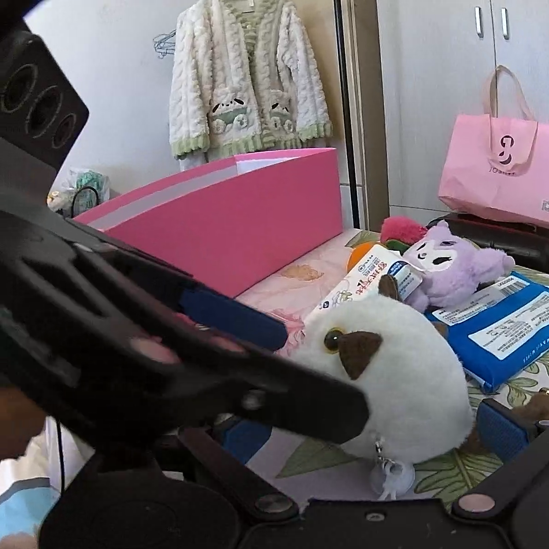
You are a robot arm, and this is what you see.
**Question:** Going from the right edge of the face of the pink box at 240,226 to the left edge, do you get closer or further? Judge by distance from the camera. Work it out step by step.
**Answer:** Normal (right, down, forward): (0.69, 0.18, -0.70)
Result: closer

